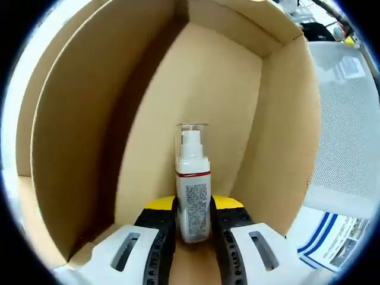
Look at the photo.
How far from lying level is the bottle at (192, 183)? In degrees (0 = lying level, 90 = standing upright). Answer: 9 degrees
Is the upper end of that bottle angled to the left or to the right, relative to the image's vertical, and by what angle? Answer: 2 degrees left
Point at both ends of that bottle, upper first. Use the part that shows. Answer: (190, 124) and (194, 242)
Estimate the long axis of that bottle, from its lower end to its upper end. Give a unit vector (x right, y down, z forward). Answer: x=-0.03, y=-0.99, z=0.10
